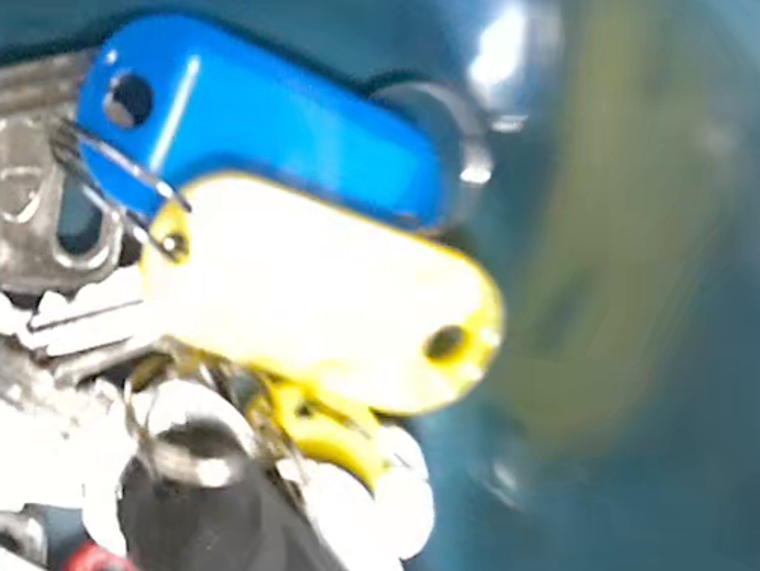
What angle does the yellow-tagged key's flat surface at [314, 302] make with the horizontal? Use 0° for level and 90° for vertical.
6°
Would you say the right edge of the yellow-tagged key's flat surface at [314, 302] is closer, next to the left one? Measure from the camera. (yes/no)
no
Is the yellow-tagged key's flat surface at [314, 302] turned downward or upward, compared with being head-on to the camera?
downward
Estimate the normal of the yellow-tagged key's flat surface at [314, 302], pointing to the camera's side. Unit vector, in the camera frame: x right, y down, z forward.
[0.33, 0.33, -0.88]
